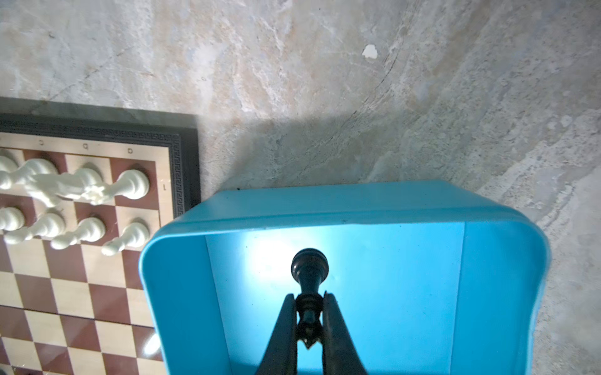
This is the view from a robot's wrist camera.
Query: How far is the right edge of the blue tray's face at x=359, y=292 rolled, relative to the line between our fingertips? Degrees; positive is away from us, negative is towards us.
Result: -5
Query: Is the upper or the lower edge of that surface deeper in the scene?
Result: The lower edge.
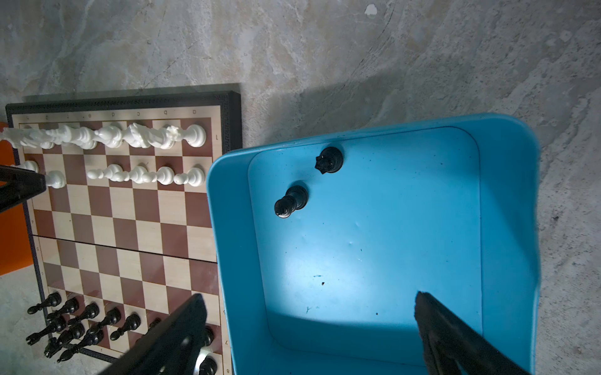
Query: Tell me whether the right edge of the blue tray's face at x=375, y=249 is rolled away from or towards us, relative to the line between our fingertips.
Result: Towards us.
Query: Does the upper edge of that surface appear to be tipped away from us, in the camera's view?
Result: No.
